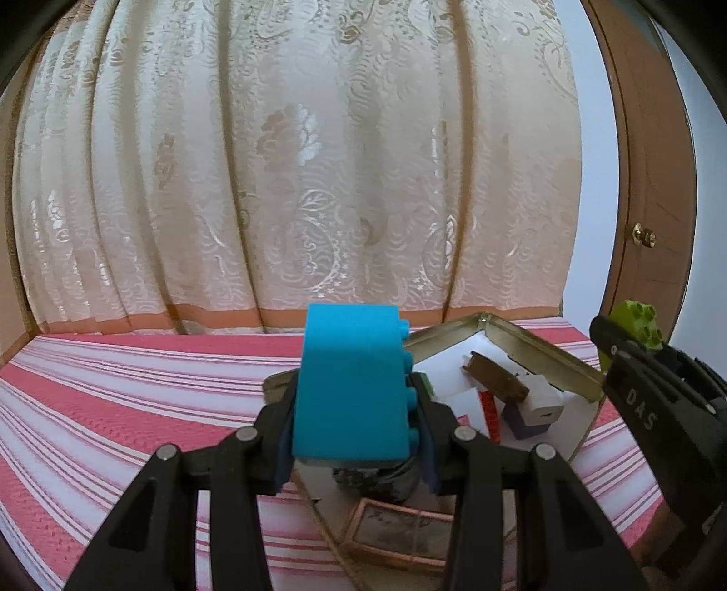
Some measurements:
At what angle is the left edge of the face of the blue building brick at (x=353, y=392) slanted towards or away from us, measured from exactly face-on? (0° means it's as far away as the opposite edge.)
2 deg away from us
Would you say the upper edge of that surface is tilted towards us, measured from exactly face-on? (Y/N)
N
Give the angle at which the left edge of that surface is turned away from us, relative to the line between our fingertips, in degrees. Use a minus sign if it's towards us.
2
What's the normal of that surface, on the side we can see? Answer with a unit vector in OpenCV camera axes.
[0.00, -0.65, -0.76]
